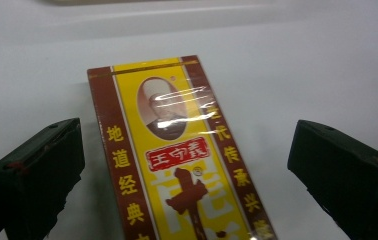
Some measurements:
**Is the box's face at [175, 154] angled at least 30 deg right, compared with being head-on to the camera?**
no

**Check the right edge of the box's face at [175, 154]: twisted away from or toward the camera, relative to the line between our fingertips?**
away from the camera

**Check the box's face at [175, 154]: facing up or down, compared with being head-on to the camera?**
up

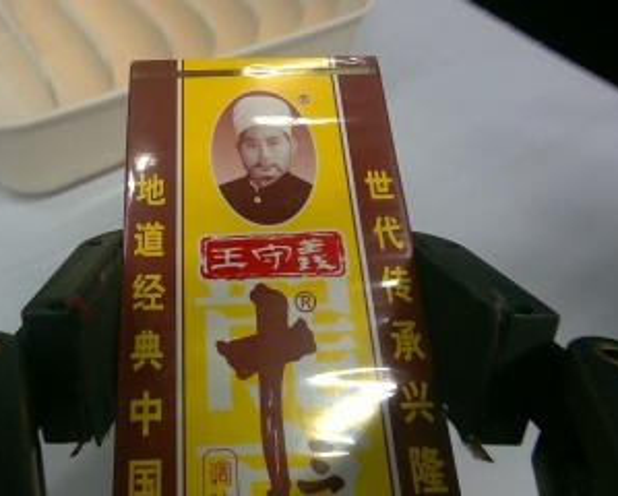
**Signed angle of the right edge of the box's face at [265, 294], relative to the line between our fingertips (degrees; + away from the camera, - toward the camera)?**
2

